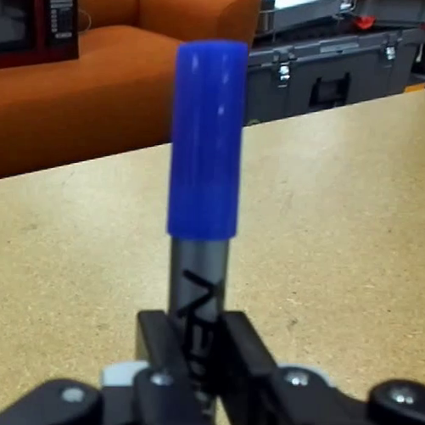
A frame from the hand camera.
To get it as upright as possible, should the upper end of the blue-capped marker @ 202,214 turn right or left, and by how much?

turn it 1° left

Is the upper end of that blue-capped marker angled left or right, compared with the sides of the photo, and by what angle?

4° right

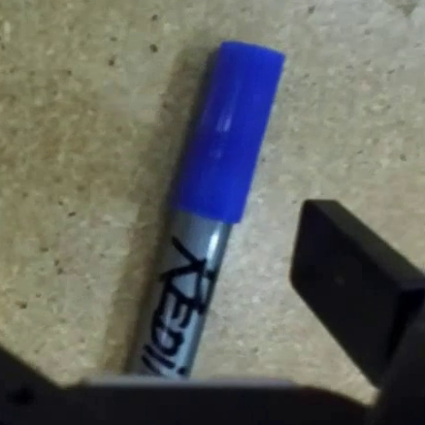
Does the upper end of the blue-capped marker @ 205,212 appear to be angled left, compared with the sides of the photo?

no

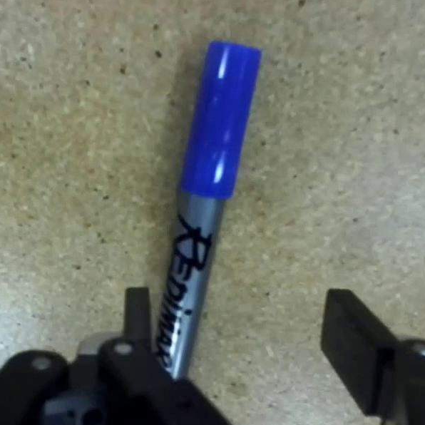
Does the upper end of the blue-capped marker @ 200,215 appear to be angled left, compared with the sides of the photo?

no

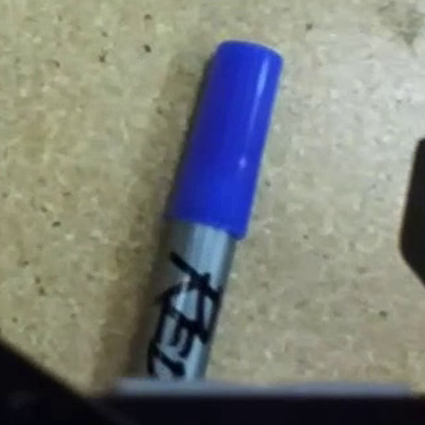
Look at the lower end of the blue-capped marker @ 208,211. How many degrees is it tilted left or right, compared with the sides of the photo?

14° left

